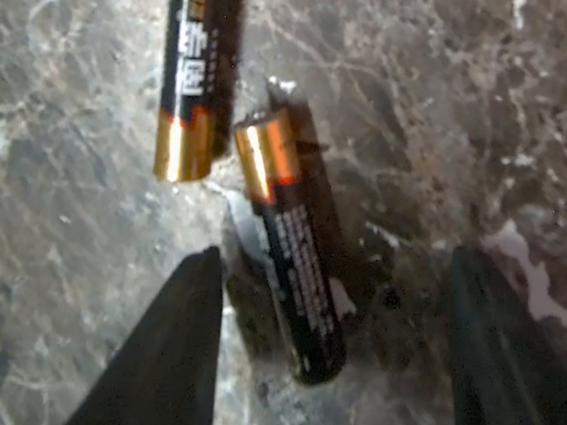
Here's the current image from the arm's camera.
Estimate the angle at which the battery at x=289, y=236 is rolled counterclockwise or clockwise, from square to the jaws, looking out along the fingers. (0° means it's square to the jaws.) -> counterclockwise by 15°
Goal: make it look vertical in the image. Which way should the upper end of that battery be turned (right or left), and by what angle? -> turn it right by 13°
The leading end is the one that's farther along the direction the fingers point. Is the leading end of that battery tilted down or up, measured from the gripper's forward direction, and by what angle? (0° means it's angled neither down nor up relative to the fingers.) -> up by 66°
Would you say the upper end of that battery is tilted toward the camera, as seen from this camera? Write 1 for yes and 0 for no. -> 1
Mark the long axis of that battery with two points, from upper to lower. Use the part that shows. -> x=260, y=112 and x=323, y=381
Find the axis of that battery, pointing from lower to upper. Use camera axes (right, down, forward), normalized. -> (-0.25, -0.88, -0.40)
